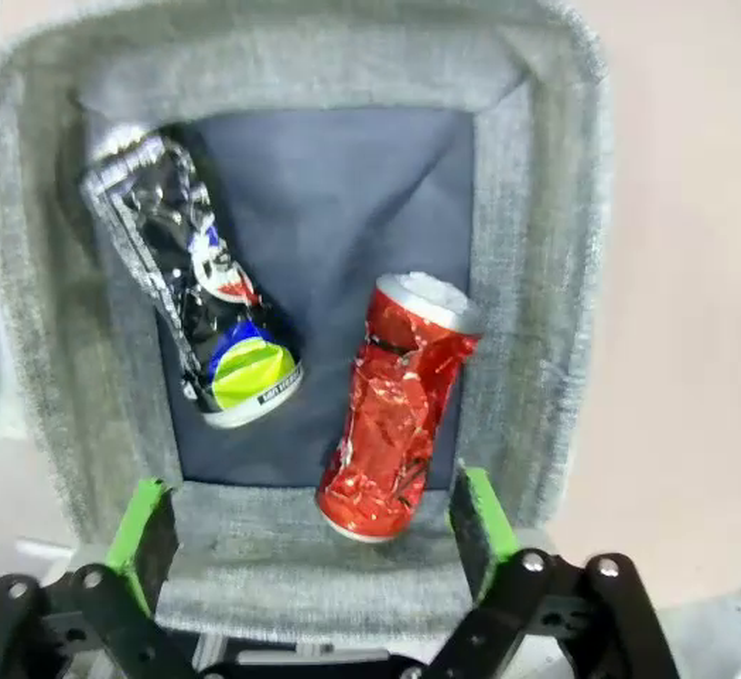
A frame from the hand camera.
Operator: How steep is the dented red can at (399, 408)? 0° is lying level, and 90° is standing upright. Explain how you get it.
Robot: Ends: upper (433, 275); lower (359, 540)
Axis, lower to upper (right, down, forward): [0.19, -0.89, -0.41]
Up: [0.03, 0.35, -0.94]
Result: 5°
